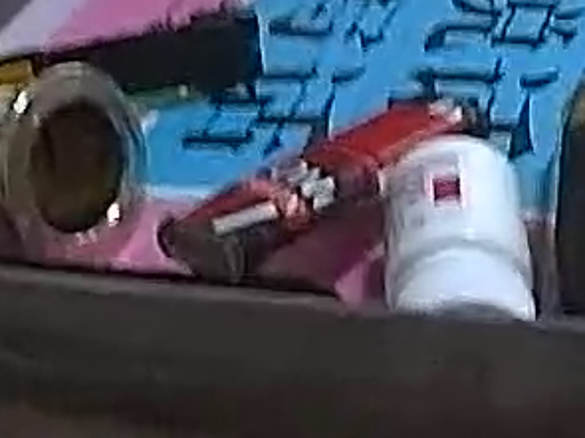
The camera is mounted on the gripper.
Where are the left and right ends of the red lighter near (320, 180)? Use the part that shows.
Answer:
(175, 271) and (467, 92)
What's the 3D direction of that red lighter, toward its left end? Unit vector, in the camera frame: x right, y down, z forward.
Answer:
x=-0.67, y=0.42, z=-0.62
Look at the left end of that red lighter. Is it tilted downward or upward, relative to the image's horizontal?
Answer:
down
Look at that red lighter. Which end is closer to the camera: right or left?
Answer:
left
